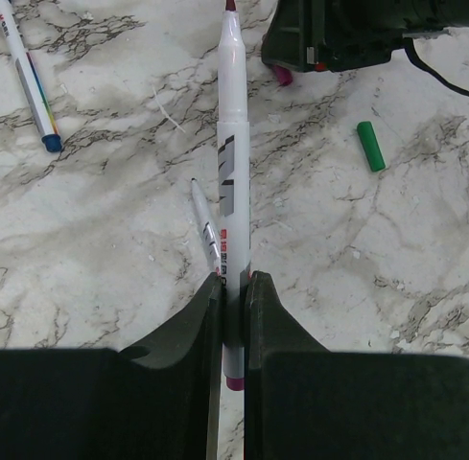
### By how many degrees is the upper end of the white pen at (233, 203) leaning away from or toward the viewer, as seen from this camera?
13° toward

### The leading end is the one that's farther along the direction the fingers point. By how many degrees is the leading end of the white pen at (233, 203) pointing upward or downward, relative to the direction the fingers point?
55° up

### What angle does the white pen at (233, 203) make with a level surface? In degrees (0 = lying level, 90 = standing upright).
27°

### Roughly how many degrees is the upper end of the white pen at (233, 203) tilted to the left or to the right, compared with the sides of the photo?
1° left

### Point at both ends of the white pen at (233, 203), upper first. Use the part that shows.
(231, 0) and (236, 390)

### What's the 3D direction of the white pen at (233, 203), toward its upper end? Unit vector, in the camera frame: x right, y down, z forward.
[-0.01, -0.97, -0.25]

